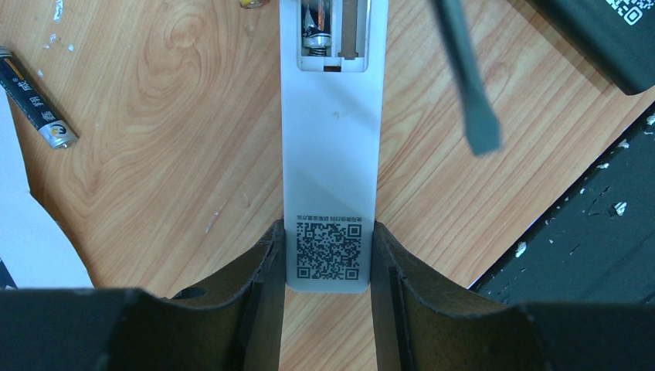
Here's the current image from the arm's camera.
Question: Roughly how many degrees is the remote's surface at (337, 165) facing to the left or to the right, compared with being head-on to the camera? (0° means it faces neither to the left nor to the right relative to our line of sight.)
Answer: 0 degrees

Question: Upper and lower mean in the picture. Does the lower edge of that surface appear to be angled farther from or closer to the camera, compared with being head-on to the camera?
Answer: Farther

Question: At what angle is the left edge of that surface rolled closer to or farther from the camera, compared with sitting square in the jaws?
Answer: 1 degree farther

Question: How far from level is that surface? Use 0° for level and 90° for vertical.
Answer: 2 degrees

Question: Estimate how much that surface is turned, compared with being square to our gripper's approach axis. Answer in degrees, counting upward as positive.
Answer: 35

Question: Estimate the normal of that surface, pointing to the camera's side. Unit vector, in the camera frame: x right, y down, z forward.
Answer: [-0.03, 0.26, -0.96]

